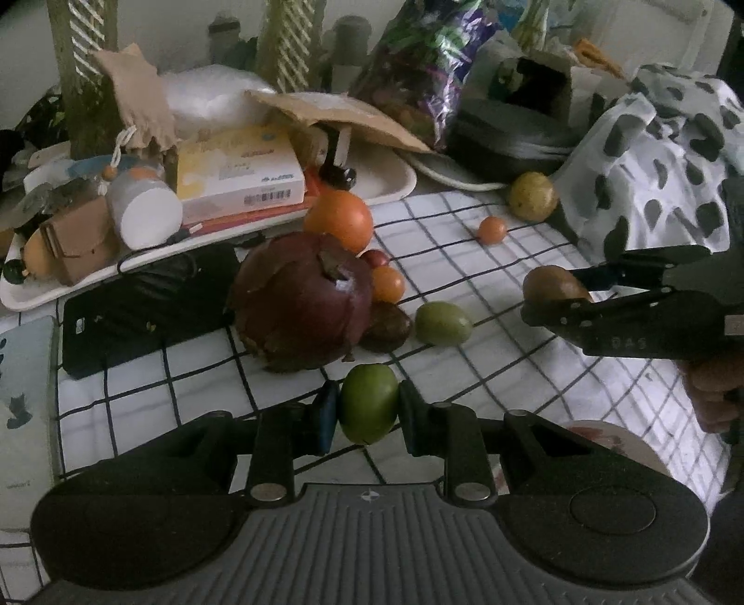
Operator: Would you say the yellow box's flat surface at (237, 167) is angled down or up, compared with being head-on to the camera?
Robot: up
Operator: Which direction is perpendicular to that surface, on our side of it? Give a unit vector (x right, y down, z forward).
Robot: (0.22, -0.51, -0.83)
